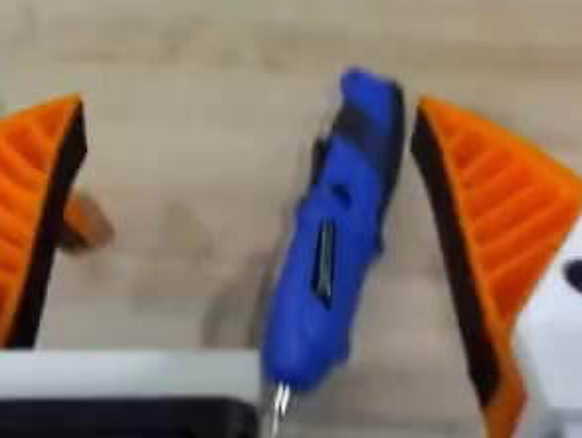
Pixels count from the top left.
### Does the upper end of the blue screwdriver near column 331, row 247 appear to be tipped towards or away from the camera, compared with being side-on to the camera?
Away

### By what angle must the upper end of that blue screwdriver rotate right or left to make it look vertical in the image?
Turn it left by 17°

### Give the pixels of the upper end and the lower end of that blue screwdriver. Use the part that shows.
column 384, row 77 and column 272, row 433

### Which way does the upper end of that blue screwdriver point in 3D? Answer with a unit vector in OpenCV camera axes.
(0.32, -0.91, 0.26)

